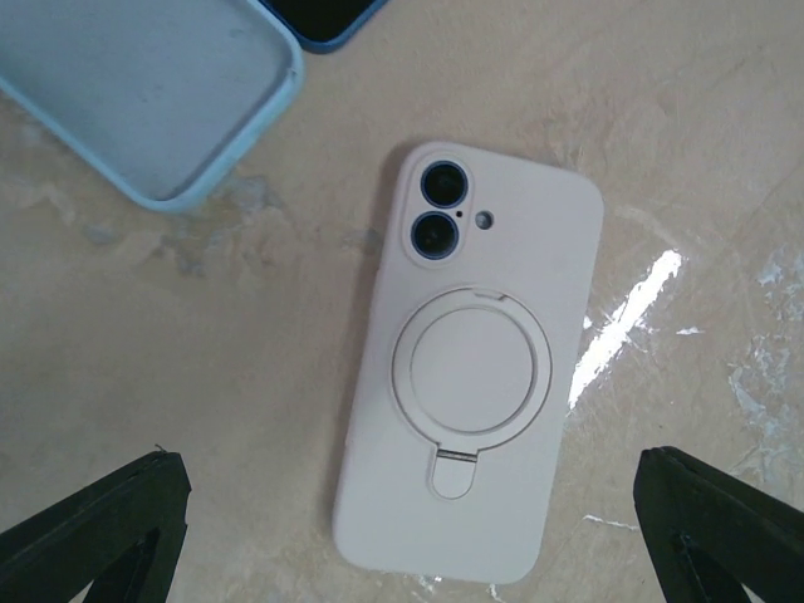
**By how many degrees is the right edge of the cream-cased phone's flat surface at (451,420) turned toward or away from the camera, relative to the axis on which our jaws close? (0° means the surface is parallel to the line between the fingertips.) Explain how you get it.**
Normal (right, down, forward): (0.07, 0.00, -1.00)
Line between the fingertips: (1.00, -0.01, -0.02)
Result: 5 degrees away

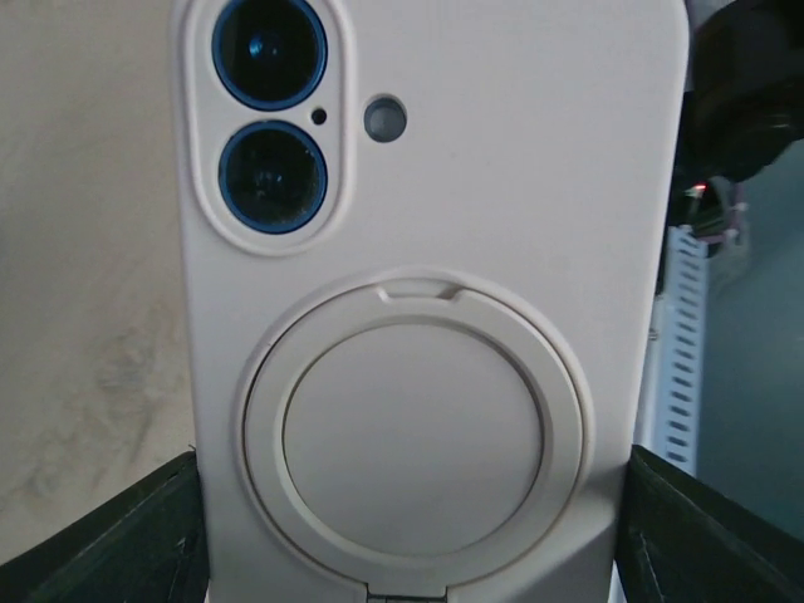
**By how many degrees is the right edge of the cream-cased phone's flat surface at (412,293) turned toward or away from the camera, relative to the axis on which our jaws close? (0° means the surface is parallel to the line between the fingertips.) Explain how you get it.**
Normal (right, down, forward): (-0.02, 0.21, -0.98)
Line between the fingertips: (1.00, -0.01, -0.02)
Result: 0 degrees

